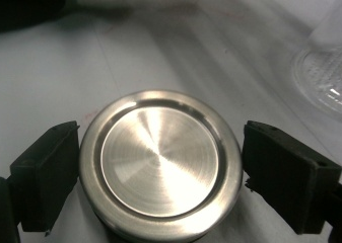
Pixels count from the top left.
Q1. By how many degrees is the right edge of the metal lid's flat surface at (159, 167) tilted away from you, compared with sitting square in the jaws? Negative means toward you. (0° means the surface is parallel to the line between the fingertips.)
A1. 0

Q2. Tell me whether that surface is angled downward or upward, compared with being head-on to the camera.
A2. up

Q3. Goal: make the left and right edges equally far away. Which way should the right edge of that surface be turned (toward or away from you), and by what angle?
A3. turn it toward me by 5°

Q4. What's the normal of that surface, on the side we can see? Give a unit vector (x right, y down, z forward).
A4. (0.12, -0.56, -0.82)

